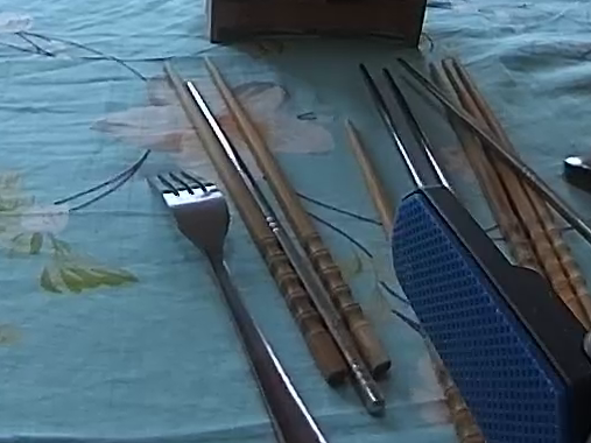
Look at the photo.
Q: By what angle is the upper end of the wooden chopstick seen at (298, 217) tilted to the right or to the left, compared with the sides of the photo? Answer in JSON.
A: {"direction": "left", "degrees": 29}
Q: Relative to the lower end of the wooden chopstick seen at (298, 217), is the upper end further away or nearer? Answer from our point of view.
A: further away
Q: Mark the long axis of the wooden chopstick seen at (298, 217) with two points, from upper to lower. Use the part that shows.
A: (207, 58) and (385, 375)
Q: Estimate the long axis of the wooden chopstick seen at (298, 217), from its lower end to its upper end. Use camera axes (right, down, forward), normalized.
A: [-0.35, -0.62, 0.71]
